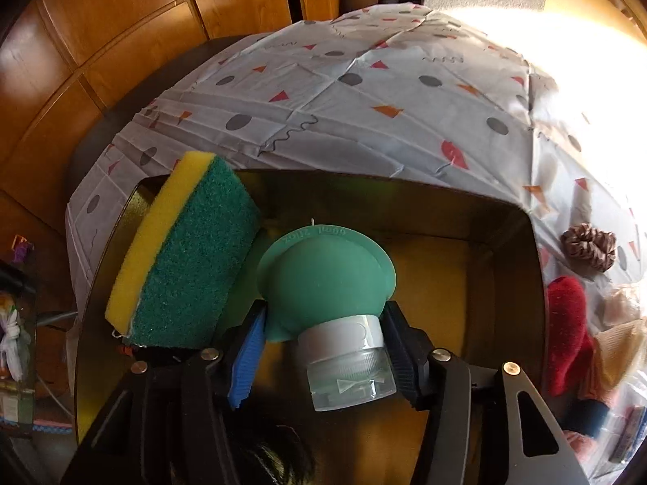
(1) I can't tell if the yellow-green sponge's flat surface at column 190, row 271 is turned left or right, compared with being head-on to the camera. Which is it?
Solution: right
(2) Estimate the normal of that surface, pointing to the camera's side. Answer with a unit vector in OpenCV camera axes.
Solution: x=0.91, y=0.27, z=-0.30
